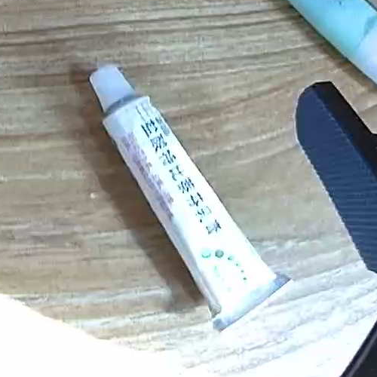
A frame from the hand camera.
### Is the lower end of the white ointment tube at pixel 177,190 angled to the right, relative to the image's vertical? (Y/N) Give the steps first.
Ends: lower 257,308; upper 99,67
Result: Y

